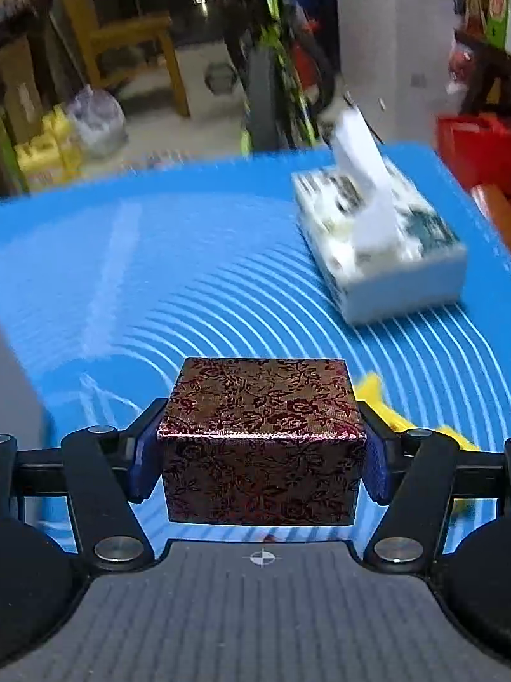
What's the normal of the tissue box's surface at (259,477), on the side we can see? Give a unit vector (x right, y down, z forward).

(-0.05, 0.36, -0.93)

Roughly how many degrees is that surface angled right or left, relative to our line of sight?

3° left

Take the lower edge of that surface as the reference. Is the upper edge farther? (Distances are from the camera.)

No

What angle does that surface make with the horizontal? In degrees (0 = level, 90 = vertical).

64°

